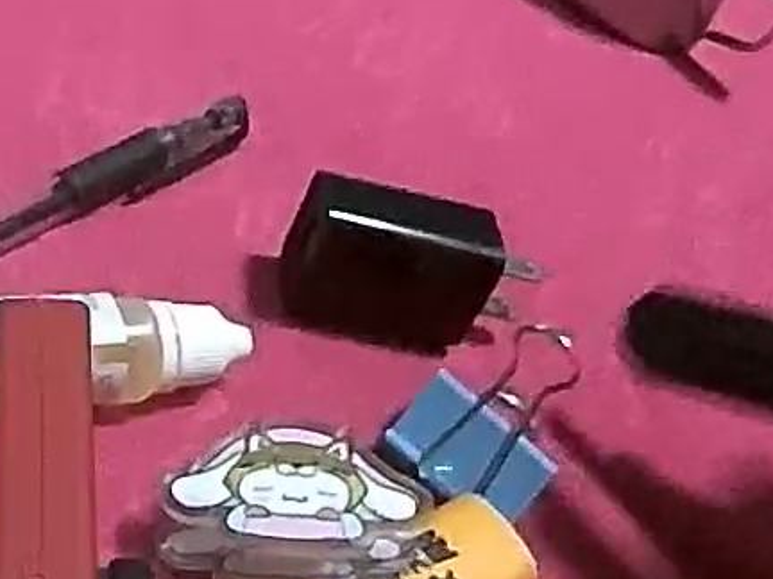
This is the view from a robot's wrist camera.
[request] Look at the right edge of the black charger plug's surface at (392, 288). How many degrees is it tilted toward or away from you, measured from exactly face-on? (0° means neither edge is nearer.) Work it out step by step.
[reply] Normal (right, down, forward): (0.14, 0.65, -0.74)
Result: away by 11 degrees
